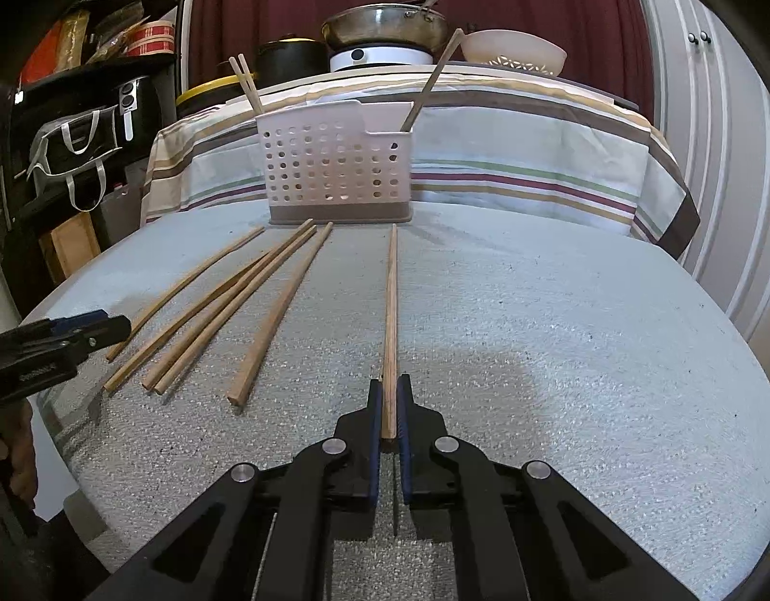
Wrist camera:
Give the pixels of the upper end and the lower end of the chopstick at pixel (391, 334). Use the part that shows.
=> (392, 225) and (389, 442)
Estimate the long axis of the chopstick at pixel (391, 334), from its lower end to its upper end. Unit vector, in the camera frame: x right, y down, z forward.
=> (0.03, -0.56, 0.83)
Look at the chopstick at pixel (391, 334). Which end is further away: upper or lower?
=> Upper.
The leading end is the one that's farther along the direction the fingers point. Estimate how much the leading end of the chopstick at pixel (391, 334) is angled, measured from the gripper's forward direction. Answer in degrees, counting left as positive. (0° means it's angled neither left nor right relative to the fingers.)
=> -1
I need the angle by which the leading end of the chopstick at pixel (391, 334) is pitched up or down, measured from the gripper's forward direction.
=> Up by 22°.
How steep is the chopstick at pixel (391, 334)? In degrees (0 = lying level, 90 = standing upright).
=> 0°.
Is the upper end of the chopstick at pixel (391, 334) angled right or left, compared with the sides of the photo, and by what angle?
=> Right by 1°.
